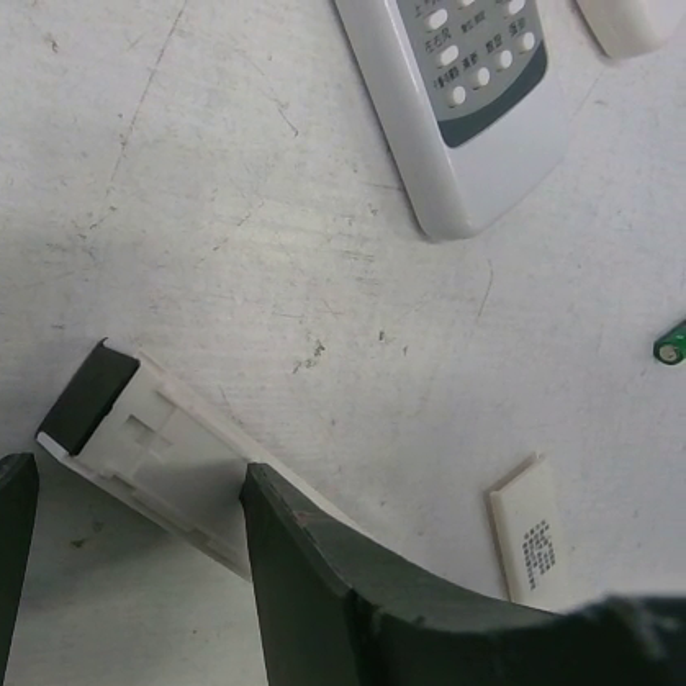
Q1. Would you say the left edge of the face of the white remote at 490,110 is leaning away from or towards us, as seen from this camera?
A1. towards us

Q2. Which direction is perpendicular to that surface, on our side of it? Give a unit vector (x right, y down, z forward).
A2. [0.65, 0.16, -0.74]

